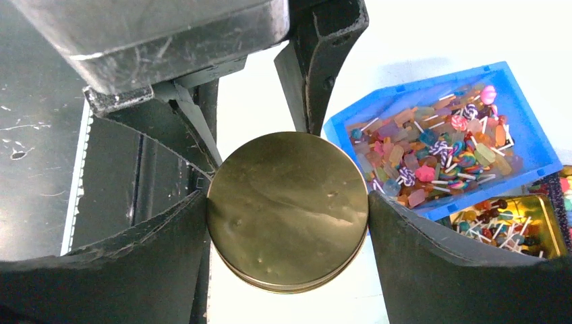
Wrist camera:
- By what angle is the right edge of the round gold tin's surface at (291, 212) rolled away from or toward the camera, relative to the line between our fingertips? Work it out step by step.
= Normal (right, down, forward): (-0.06, -0.43, -0.90)
Line between the fingertips: (1.00, -0.01, -0.02)
Result: 2° toward
